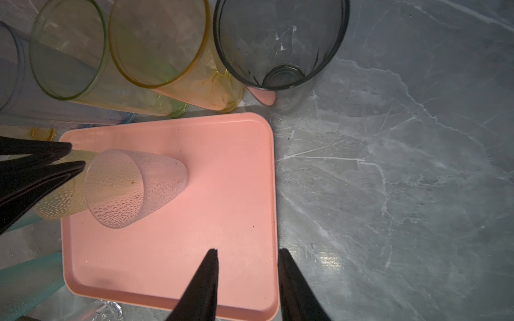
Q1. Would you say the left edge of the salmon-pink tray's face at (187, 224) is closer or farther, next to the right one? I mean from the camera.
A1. farther

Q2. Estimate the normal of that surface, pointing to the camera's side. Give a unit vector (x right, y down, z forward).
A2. x=-0.18, y=0.04, z=-0.98

